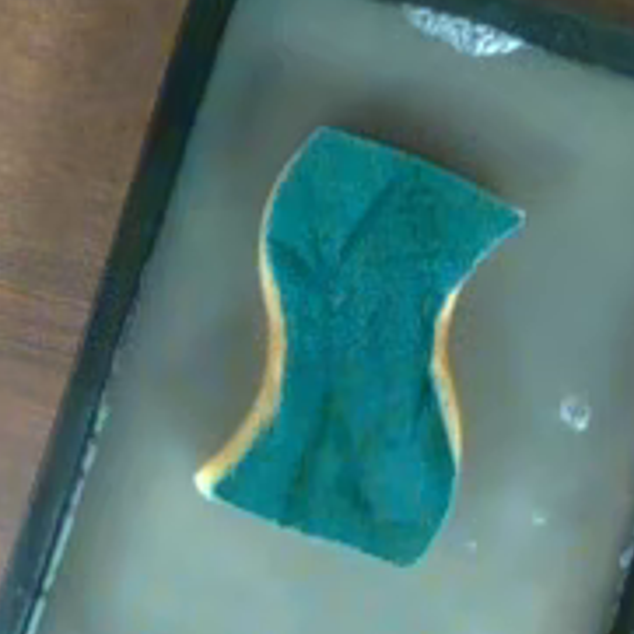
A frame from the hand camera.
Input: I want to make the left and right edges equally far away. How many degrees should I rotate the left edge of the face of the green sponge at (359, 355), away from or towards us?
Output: turn it 3° away from us
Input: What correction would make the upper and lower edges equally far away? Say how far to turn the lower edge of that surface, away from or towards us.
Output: turn it 5° towards us
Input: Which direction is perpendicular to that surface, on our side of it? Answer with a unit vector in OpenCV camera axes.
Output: [0.02, 0.05, -1.00]
